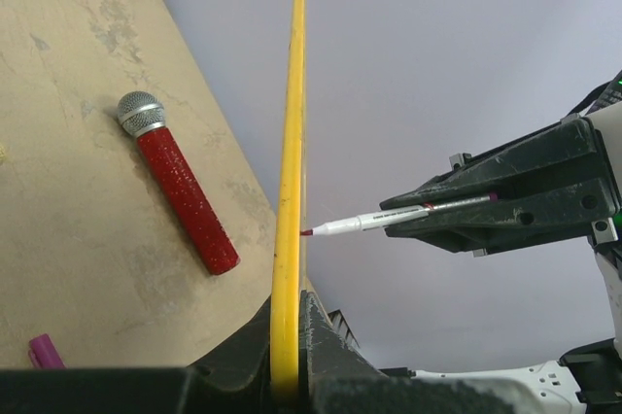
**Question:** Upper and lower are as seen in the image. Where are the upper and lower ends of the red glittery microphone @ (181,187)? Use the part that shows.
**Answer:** (127,94) and (228,270)

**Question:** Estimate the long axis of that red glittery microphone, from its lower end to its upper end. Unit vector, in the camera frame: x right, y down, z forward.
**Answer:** x=-0.44, y=-0.89, z=-0.14

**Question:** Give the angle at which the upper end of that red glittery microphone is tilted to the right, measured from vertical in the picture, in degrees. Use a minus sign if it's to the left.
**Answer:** -30

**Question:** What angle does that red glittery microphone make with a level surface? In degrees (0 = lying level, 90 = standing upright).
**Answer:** 2 degrees

